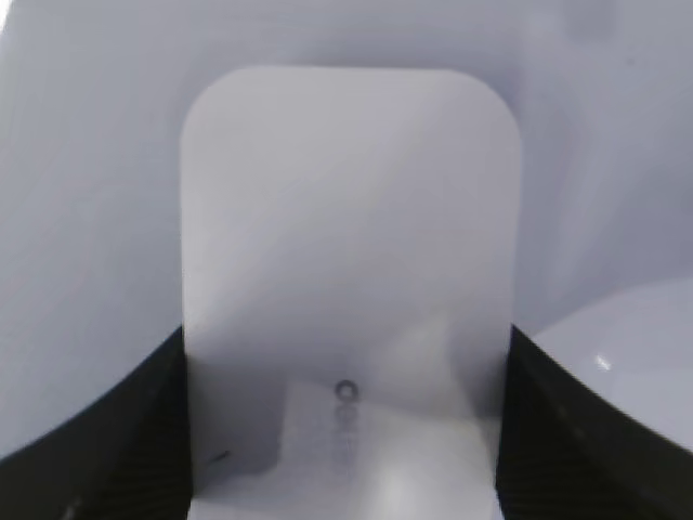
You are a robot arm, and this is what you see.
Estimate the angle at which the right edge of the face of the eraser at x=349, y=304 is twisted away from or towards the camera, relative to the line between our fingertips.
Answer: towards the camera by 1 deg
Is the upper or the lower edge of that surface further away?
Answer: the lower edge
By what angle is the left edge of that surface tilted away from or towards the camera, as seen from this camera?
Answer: 0 deg
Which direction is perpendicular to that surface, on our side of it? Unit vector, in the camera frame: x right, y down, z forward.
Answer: (0.00, 0.18, -0.98)
